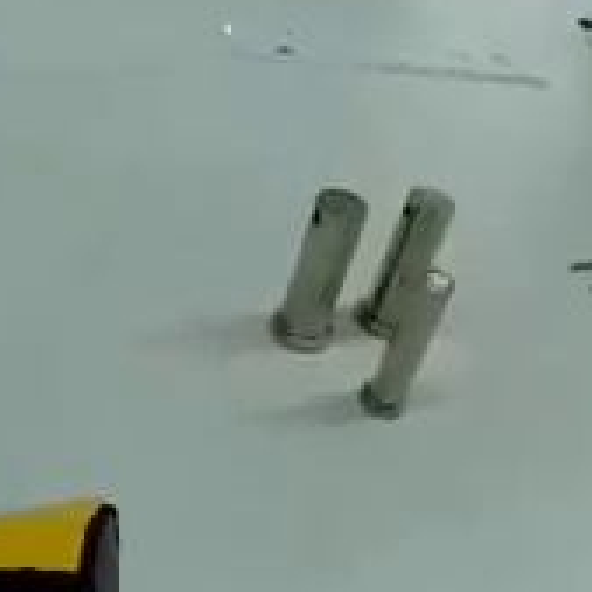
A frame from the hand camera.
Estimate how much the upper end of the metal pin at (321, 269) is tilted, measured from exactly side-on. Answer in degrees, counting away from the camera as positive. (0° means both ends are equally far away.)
-36
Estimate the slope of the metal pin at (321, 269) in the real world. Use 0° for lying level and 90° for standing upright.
88°.
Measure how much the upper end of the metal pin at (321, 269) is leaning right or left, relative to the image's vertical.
Right by 18°.
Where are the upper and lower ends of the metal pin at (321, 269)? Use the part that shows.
(347, 190) and (295, 349)
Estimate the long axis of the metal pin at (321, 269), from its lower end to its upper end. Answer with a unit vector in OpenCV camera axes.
x=0.23, y=-0.75, z=-0.62
